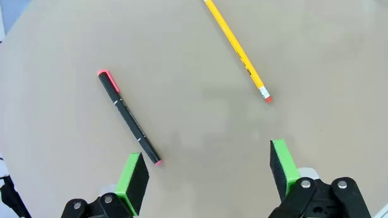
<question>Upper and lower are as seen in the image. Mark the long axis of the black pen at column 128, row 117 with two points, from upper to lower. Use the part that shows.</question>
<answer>column 100, row 69 and column 159, row 164</answer>
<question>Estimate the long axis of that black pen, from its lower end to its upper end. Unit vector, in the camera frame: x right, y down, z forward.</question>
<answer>(-0.58, -0.81, 0.11)</answer>
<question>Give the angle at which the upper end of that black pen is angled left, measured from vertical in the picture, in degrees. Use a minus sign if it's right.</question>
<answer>32</answer>
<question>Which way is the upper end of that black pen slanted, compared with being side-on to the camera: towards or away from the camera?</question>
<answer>Away.</answer>
